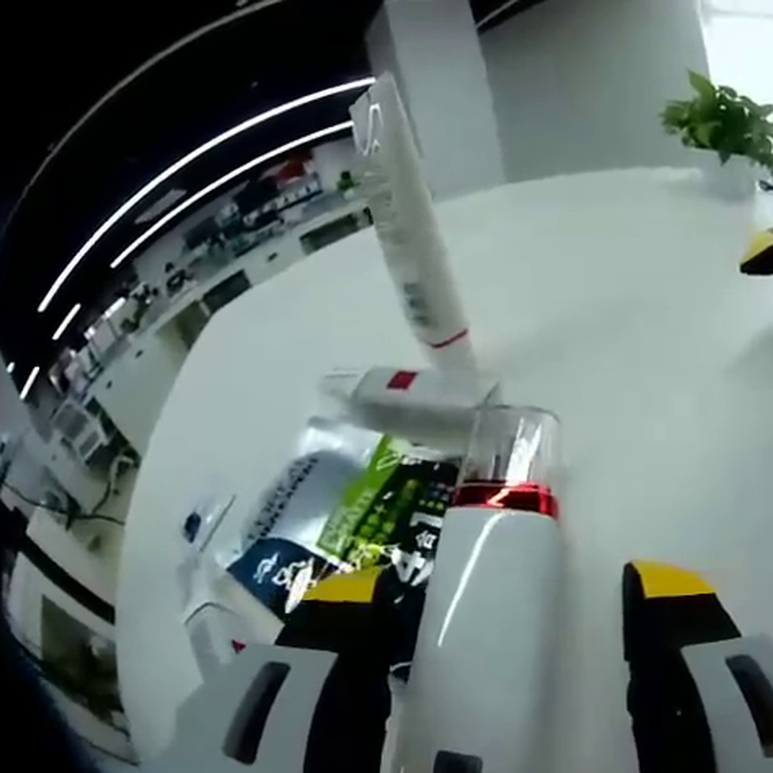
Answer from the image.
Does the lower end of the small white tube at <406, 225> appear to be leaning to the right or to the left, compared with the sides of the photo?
Right
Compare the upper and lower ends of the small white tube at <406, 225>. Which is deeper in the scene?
Lower
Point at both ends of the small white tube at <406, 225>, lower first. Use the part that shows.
<454, 374> and <366, 79>
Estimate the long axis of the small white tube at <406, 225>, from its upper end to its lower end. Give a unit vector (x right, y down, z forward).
(0.38, 0.75, 0.53)
